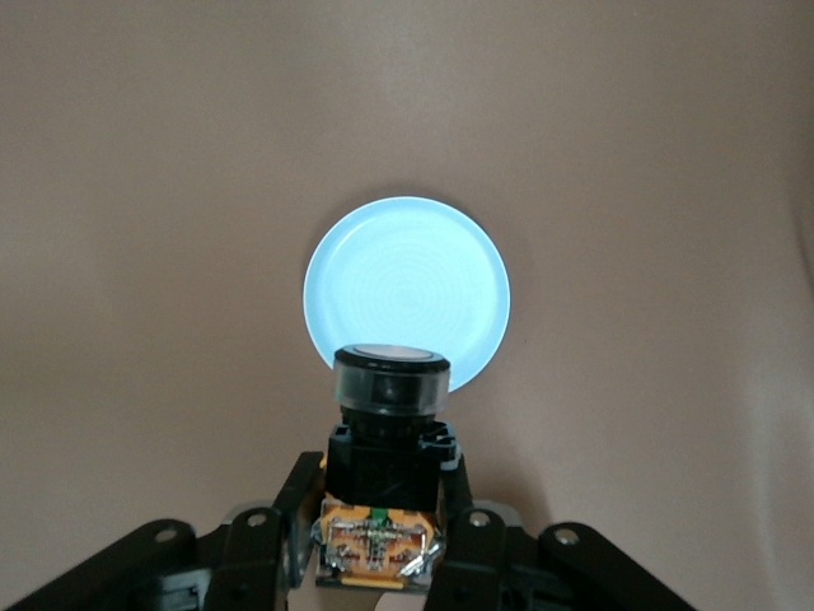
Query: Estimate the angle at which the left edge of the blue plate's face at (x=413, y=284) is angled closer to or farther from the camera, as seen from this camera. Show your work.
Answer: Normal (right, down, forward): (-0.06, 0.17, -0.98)
Result: 3 deg farther.
